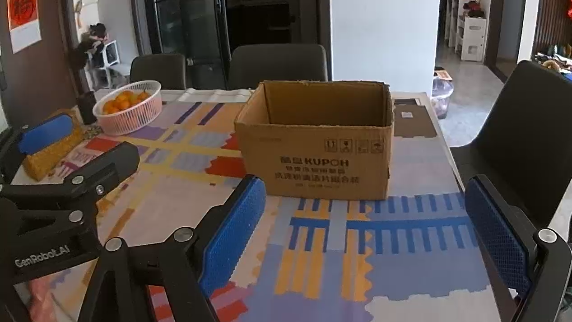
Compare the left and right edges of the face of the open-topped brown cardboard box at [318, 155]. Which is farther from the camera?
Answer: Left.
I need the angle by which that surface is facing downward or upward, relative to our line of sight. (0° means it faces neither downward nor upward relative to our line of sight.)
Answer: Down by 41 deg.
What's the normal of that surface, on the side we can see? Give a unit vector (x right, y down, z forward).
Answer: x=-0.25, y=0.66, z=-0.71
